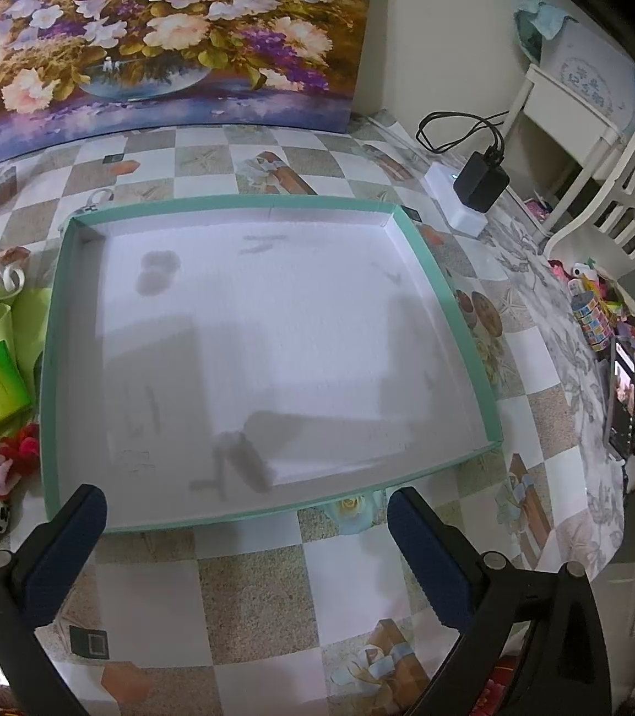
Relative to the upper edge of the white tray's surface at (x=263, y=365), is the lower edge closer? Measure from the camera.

Yes

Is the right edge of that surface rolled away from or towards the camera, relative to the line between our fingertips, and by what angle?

5 degrees away from the camera

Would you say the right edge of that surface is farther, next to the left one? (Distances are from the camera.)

Yes

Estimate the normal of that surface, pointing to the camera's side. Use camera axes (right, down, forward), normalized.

(0.28, -0.43, -0.86)

